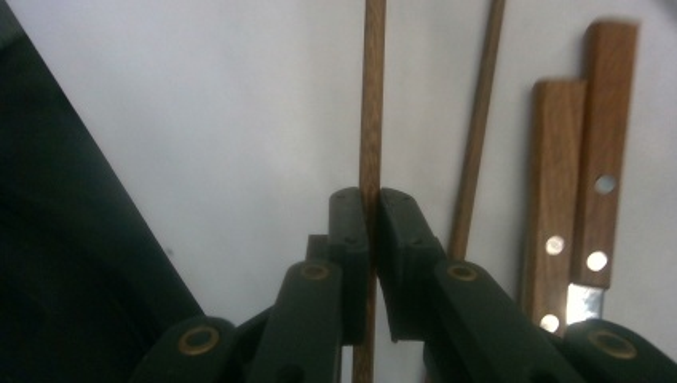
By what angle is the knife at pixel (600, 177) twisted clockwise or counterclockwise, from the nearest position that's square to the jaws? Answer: 8 degrees CW
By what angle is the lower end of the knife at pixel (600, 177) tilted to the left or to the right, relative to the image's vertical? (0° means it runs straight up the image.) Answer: 5 degrees left
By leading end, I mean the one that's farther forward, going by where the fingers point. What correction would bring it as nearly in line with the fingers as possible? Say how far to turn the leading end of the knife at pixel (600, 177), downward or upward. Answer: turn it 69 degrees down
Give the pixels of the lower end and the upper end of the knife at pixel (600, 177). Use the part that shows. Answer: (586, 326) and (615, 17)
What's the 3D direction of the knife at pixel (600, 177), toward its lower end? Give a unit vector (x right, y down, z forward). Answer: x=-0.13, y=0.99, z=-0.05
